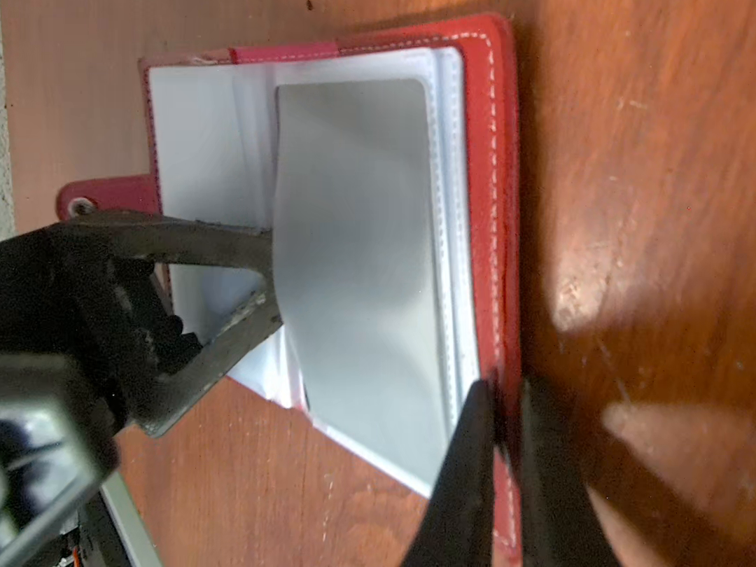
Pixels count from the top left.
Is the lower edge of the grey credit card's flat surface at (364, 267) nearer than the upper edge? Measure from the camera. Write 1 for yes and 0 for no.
0
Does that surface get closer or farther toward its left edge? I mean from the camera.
farther
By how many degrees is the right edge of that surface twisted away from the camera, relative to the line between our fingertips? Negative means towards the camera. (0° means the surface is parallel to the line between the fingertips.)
-33
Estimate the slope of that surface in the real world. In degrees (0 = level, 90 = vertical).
4 deg
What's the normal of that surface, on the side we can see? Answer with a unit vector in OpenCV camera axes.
x=-0.73, y=0.32, z=-0.61
